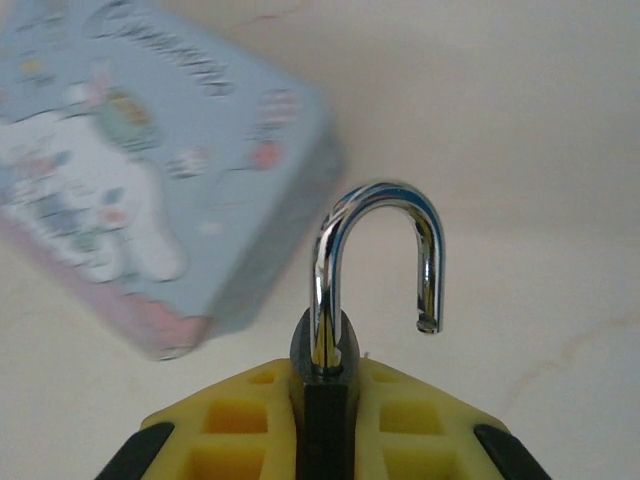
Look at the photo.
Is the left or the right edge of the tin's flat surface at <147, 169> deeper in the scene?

The left edge.

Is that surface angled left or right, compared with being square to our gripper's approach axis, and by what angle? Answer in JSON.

{"direction": "left", "degrees": 13}

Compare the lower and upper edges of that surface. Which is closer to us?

The lower edge.

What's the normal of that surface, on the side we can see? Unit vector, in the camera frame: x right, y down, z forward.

x=-0.20, y=-0.08, z=-0.98

